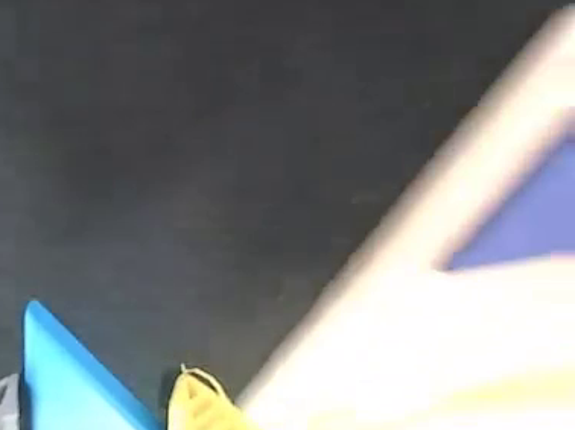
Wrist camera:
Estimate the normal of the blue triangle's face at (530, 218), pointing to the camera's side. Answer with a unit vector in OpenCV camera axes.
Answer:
x=0.13, y=0.36, z=-0.92
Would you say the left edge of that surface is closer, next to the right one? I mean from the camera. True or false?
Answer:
True.
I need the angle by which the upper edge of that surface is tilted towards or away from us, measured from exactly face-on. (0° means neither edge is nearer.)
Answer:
24° towards.
